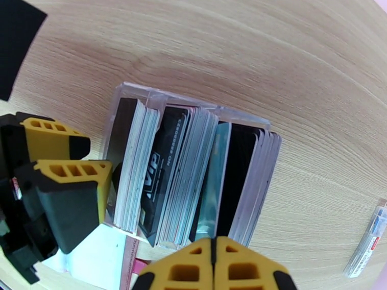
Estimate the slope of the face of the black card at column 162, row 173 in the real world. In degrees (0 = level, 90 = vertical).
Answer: 54°
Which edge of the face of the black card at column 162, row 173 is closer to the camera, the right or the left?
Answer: Right
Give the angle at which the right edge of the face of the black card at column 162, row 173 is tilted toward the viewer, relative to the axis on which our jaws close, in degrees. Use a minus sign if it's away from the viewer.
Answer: 42
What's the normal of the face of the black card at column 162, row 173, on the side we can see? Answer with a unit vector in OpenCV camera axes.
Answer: [-0.73, -0.16, -0.66]
